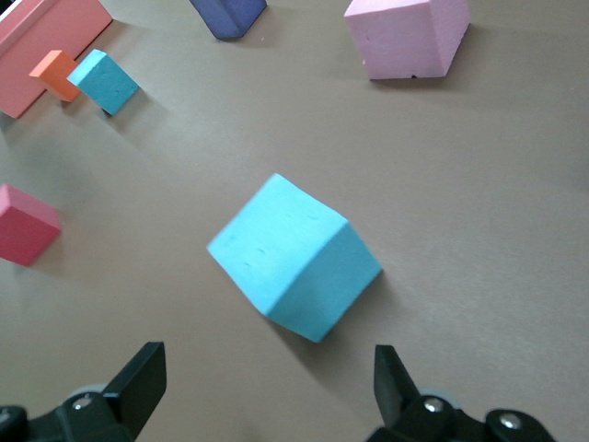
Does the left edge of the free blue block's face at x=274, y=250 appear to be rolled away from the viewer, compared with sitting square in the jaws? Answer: yes
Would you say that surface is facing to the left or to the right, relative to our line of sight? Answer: to the left
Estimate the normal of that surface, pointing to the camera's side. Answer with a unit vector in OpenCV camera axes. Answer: (-0.45, -0.48, -0.76)
